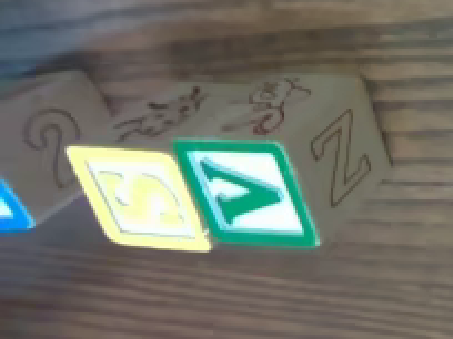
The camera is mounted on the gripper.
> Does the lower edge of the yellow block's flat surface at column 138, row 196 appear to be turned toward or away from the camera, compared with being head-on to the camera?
Away
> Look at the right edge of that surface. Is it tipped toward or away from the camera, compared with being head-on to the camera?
Toward
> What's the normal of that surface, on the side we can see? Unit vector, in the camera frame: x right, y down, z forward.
[-0.64, 0.52, -0.56]
